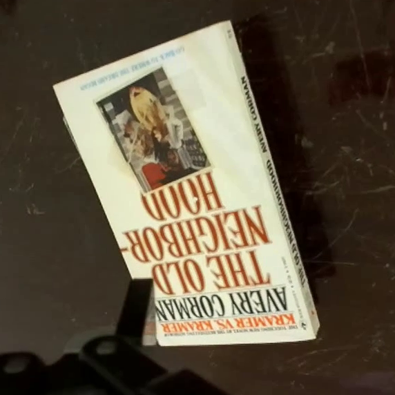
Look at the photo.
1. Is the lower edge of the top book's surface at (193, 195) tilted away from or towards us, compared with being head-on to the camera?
away from us
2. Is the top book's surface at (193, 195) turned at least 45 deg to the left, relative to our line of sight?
no
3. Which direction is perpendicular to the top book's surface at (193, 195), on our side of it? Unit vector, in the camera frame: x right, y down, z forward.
x=-0.38, y=0.33, z=-0.86
